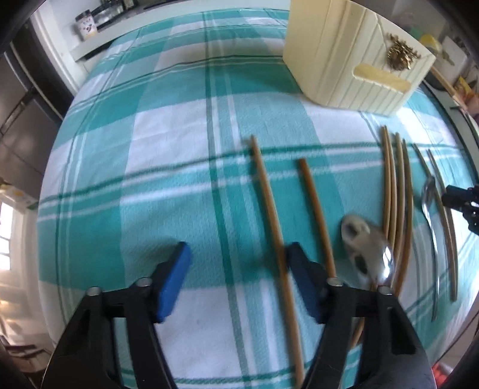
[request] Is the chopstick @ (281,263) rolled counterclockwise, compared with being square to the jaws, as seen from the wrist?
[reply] Yes.
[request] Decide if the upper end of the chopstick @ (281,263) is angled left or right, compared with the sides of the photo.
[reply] Left.
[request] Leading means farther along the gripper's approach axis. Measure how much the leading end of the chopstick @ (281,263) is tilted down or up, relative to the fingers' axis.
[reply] 55 deg up.
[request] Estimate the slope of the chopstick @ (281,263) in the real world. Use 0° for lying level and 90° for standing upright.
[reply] 0 deg.
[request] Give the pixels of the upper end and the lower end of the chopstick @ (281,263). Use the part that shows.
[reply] (252,135) and (299,388)
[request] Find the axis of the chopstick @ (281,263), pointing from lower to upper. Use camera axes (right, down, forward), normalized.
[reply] [-0.17, -0.92, 0.35]
